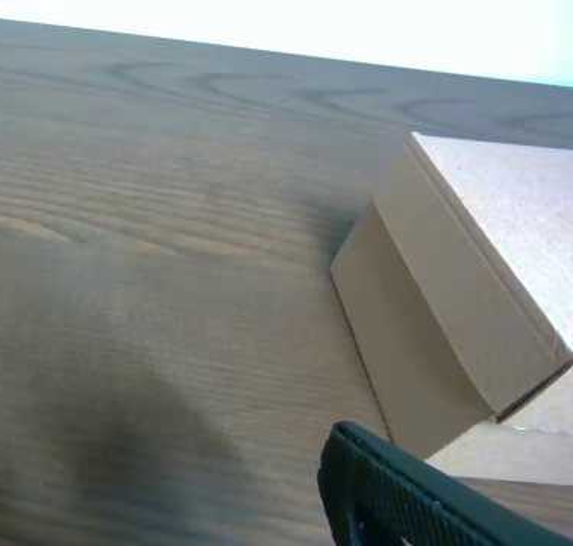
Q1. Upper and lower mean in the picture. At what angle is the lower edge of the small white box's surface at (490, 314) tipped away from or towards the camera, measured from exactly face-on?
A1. 3 degrees towards

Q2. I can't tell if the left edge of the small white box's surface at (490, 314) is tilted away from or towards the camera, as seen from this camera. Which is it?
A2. away

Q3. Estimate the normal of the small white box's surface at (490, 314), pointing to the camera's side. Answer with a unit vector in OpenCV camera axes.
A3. (-0.93, -0.05, -0.36)

